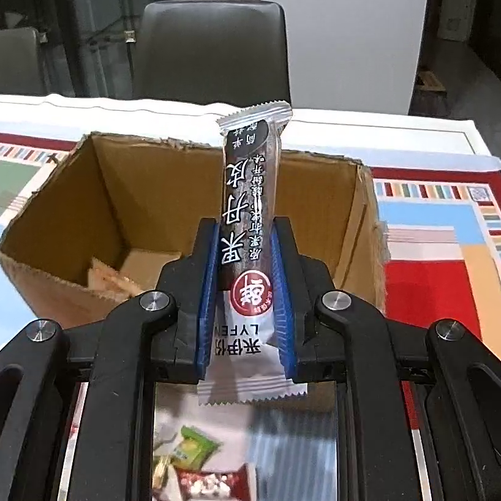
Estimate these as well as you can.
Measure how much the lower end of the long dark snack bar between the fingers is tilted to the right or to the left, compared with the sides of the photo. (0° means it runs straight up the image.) To the left by 2 degrees.
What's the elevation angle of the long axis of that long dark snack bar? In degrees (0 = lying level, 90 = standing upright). 16 degrees.
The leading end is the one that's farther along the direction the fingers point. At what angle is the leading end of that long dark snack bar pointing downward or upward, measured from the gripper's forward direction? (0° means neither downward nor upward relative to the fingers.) Upward by 33 degrees.
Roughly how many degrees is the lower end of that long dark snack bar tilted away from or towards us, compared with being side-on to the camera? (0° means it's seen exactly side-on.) Towards us by 27 degrees.
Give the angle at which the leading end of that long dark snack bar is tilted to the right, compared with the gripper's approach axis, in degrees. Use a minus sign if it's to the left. 2
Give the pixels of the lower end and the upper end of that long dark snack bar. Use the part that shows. column 239, row 405 and column 250, row 101
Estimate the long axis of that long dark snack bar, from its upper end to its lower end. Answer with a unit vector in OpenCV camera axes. (-0.02, 0.92, -0.40)
